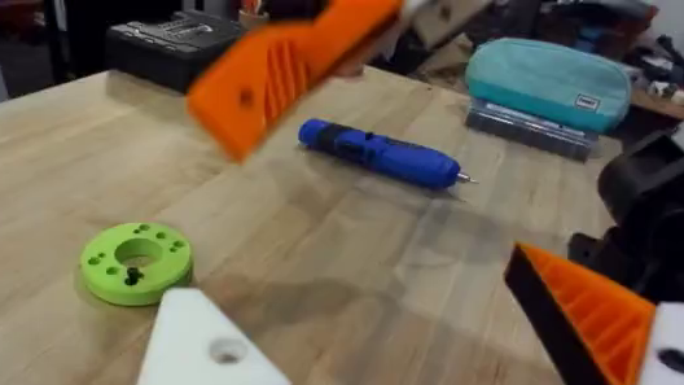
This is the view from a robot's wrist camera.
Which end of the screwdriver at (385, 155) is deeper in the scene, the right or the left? the left end
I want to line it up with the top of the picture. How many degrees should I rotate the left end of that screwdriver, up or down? turn it 17° down
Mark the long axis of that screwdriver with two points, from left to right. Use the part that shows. (299, 129) and (475, 182)
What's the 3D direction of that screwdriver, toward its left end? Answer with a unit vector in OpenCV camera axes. [-0.93, -0.32, 0.20]
